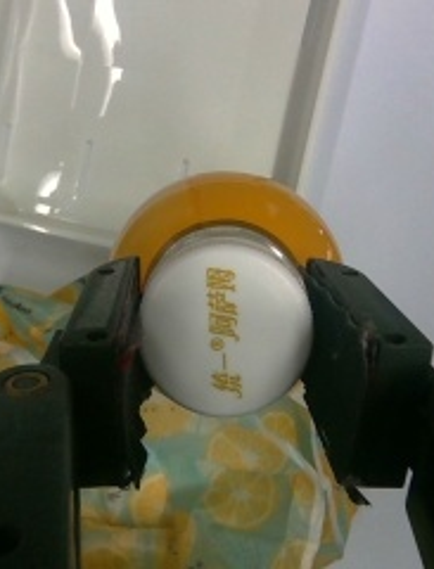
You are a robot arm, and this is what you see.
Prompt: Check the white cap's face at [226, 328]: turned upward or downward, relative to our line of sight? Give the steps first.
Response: Normal (right, down, forward): x=0.00, y=0.20, z=-0.98
Result: down

